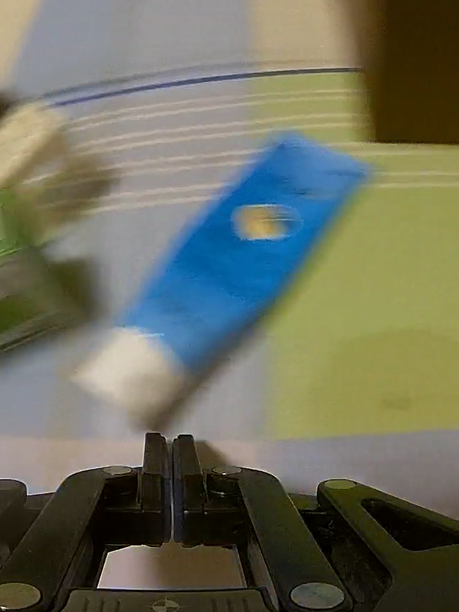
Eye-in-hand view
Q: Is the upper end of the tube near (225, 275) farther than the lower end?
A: Yes
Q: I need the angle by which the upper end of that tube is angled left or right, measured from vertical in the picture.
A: 39° right
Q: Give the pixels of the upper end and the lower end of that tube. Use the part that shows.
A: (335, 137) and (112, 413)
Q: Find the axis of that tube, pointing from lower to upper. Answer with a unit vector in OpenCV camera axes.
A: x=0.56, y=-0.71, z=0.43
